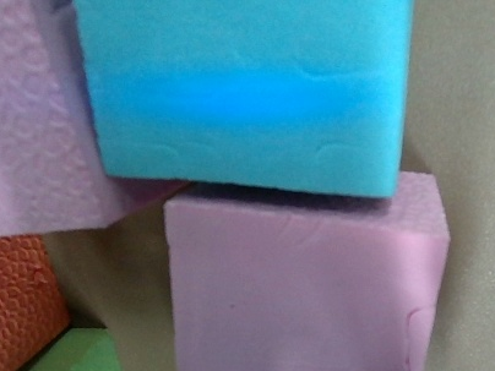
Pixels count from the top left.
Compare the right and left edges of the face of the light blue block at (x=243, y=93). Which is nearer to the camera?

The right edge

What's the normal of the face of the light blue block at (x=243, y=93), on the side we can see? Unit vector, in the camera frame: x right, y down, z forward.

(-0.31, 0.24, -0.92)

